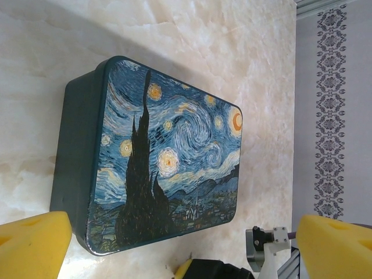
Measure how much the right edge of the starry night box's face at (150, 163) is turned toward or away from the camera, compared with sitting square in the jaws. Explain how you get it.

Normal (right, down, forward): x=0.74, y=0.01, z=-0.68
Line between the fingertips: x=1.00, y=0.01, z=0.01
Result: 47 degrees away.

